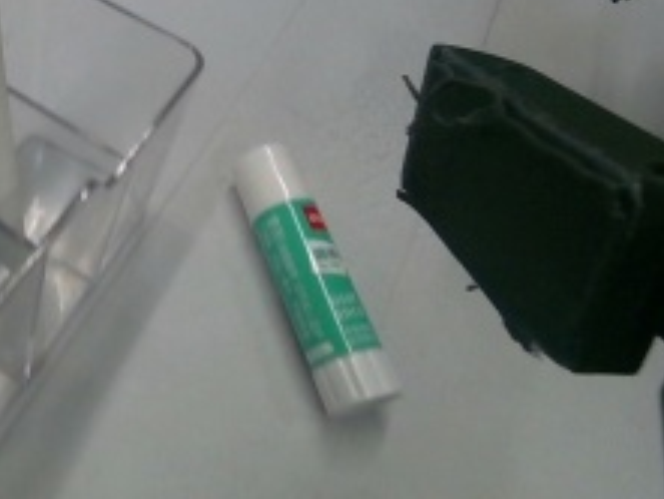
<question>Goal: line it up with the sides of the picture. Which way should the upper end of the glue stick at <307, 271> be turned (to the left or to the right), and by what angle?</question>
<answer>Turn it right by 24 deg.</answer>
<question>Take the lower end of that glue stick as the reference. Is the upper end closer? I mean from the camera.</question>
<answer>No.</answer>
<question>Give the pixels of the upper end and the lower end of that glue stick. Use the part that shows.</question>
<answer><253, 149> and <368, 407></answer>
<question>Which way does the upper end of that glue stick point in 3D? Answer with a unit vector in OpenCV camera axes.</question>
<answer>x=-0.38, y=-0.87, z=0.31</answer>
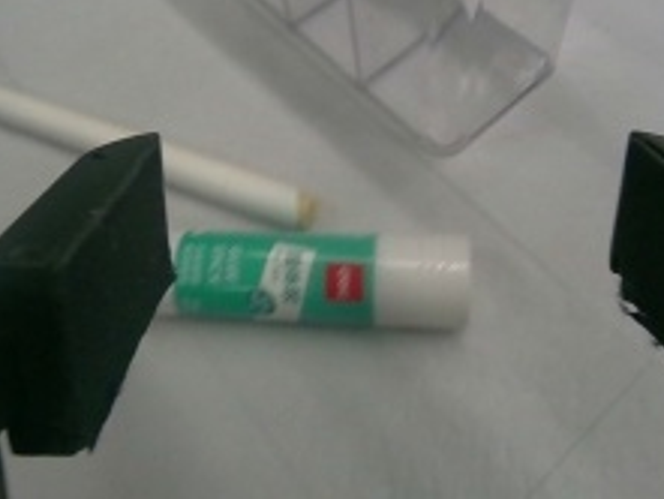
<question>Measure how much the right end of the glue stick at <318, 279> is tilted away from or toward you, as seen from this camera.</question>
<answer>Toward by 9 deg.</answer>
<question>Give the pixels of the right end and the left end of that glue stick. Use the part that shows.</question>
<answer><470, 288> and <166, 269></answer>
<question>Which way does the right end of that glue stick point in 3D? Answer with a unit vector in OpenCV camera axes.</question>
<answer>x=0.99, y=0.05, z=-0.13</answer>
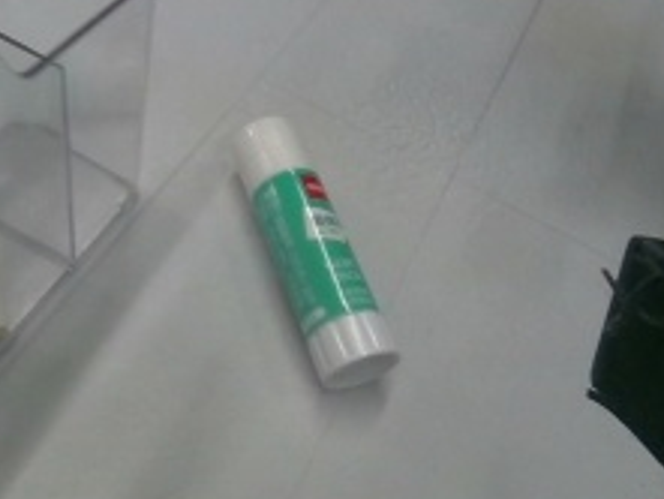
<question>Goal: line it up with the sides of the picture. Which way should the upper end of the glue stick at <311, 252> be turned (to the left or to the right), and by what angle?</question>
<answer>Turn it right by 23 deg.</answer>
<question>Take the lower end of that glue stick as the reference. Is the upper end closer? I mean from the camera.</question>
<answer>No.</answer>
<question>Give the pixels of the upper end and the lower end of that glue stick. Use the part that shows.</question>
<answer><255, 122> and <366, 381></answer>
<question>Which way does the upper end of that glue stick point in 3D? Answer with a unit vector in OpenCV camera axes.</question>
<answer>x=-0.36, y=-0.80, z=0.49</answer>
